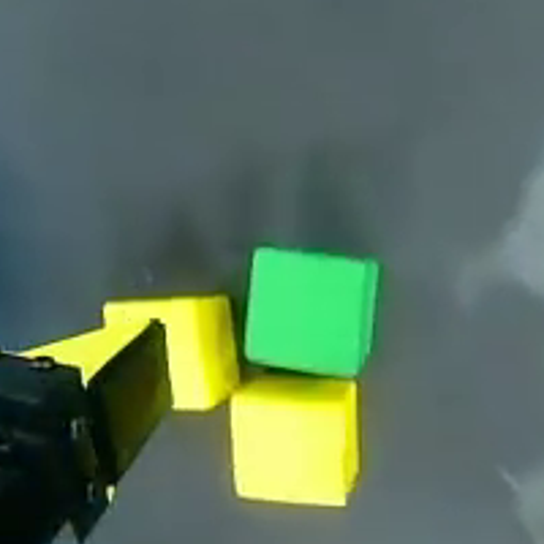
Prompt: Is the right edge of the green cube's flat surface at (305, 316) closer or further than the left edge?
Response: closer

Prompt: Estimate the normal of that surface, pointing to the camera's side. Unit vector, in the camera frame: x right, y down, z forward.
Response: (-0.27, 0.03, -0.96)

